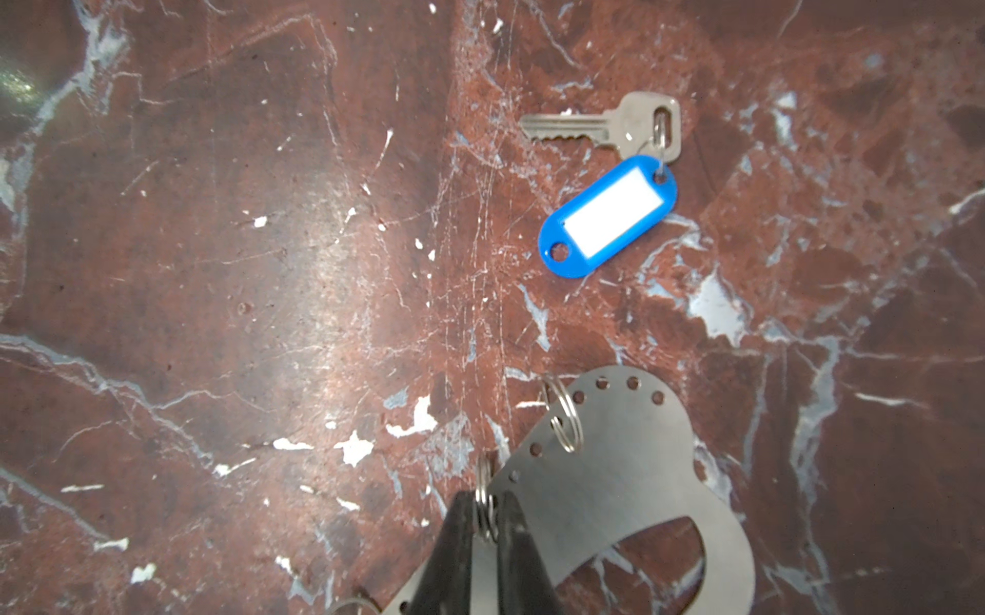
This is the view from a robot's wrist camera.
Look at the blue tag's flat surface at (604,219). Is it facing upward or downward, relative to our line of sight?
Upward.
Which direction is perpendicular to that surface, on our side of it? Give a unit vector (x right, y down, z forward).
x=-0.07, y=-0.08, z=-0.99
